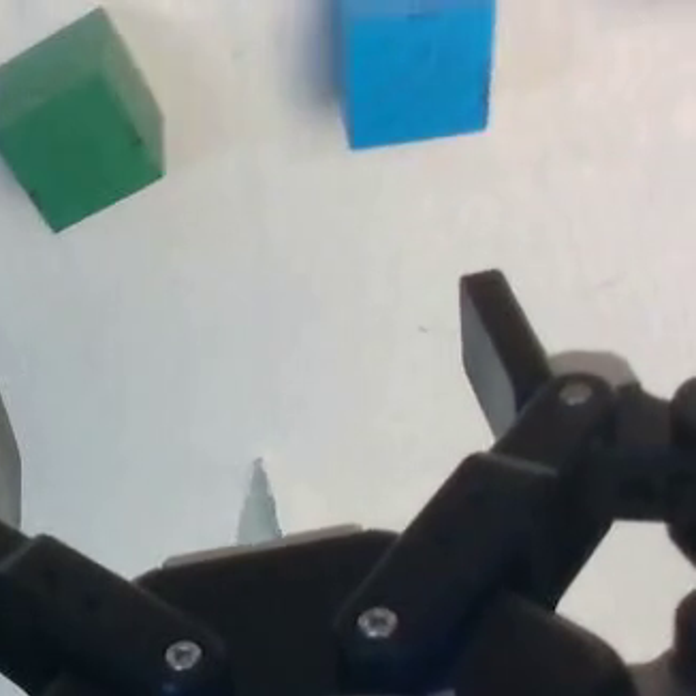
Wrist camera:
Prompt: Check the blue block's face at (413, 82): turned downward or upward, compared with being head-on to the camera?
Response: Down

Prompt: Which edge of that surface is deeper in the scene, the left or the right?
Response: Right

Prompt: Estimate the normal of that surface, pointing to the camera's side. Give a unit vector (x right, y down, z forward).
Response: [0.13, 0.62, -0.77]

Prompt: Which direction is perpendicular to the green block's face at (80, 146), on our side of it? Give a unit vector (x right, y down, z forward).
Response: [0.14, 0.62, -0.77]

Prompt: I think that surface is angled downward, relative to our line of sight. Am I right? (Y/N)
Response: Y

